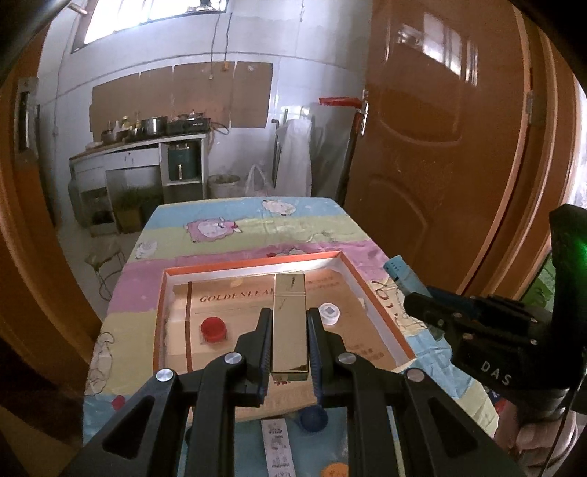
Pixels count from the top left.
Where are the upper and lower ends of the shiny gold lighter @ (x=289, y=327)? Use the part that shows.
(x=288, y=274) and (x=291, y=380)
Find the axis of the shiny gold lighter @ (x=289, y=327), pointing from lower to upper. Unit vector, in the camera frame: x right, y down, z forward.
x=-0.03, y=-0.72, z=0.69
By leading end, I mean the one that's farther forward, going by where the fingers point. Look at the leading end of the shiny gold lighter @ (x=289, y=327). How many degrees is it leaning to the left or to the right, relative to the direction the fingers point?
2° left.
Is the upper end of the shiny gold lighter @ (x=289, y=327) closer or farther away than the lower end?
Farther away.
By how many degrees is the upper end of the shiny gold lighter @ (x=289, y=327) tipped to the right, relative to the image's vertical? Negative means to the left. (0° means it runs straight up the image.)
-2
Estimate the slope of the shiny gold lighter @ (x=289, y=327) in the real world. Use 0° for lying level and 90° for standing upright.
15°.
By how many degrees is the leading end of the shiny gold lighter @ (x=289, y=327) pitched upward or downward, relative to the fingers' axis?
36° up.
